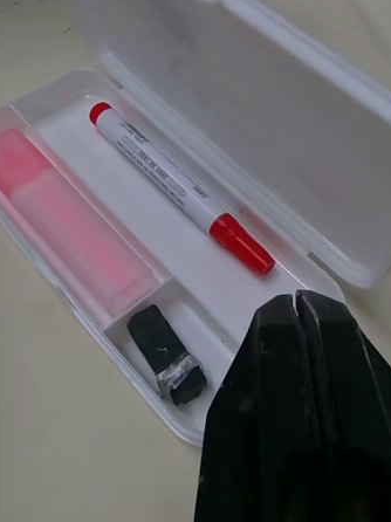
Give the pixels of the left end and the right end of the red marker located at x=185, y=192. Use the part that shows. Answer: x=94, y=107 and x=269, y=271
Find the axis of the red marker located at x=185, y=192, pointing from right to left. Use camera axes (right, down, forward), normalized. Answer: [-0.65, -0.66, 0.38]
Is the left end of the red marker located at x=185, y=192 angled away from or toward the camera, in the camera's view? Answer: away from the camera
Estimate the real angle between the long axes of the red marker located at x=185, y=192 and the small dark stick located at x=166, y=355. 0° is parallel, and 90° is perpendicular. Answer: 9°
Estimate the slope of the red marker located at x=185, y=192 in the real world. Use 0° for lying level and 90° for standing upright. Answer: 1°
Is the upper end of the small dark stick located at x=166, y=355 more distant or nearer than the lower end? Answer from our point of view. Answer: more distant
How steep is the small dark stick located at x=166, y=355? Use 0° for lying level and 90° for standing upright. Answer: 3°
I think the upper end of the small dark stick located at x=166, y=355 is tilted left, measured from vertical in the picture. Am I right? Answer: yes
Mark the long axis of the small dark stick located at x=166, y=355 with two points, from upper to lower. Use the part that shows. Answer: x=138, y=311 and x=194, y=398
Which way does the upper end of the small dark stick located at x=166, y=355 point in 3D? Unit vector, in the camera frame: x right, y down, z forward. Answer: [-0.54, -0.76, 0.36]
